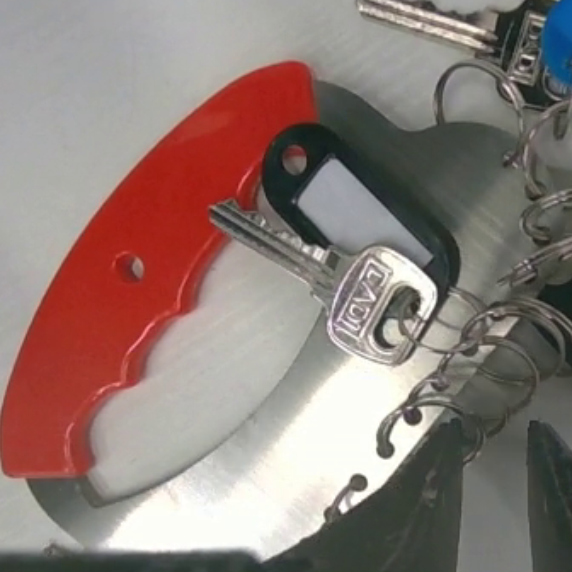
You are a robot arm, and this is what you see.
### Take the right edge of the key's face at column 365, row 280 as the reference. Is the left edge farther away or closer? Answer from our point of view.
Farther away

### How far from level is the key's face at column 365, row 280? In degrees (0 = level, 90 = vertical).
11°

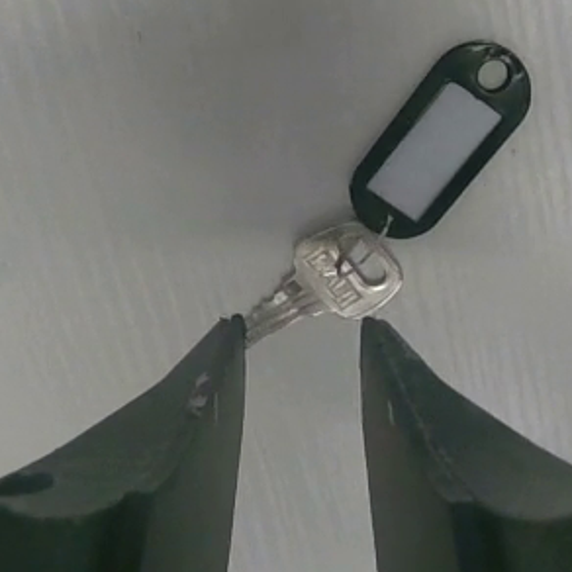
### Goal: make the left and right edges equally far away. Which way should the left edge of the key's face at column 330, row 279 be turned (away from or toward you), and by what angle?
Turn it toward me by 5°

